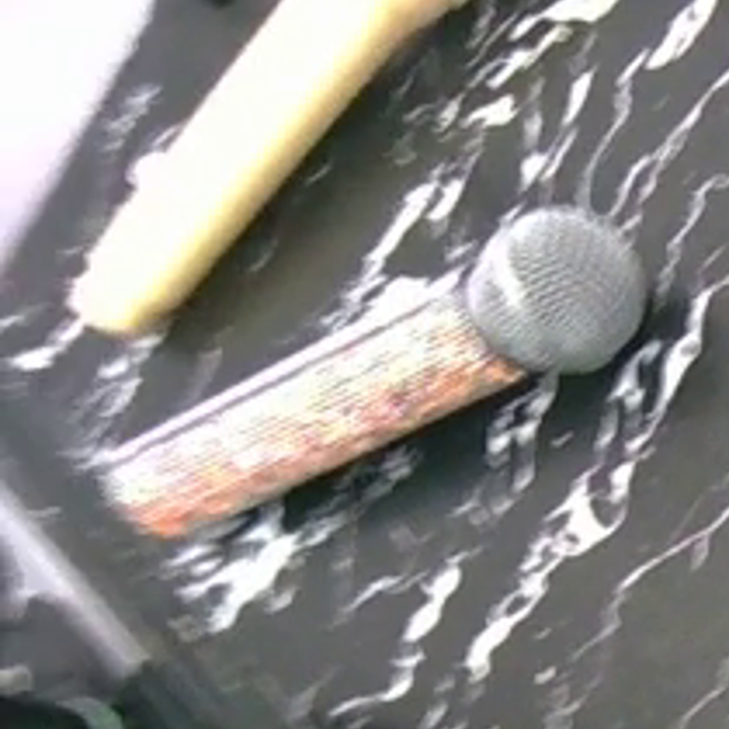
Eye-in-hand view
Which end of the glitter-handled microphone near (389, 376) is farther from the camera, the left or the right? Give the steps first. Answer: Ends: right (635, 254); left (117, 510)
Axis, left to right (right, down, forward): (0.65, -0.39, -0.65)
Result: left
